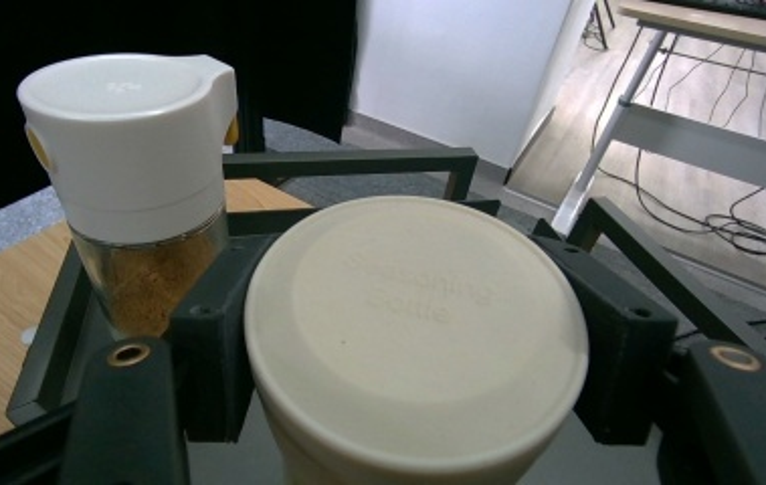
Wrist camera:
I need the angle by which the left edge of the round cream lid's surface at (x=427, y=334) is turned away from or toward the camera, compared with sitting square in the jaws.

2 degrees toward

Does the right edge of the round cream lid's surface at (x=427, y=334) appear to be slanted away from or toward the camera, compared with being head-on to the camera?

away

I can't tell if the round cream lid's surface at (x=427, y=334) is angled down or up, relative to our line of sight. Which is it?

up

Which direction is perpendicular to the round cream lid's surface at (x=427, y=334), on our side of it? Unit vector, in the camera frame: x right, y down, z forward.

x=0.08, y=-0.71, z=-0.70

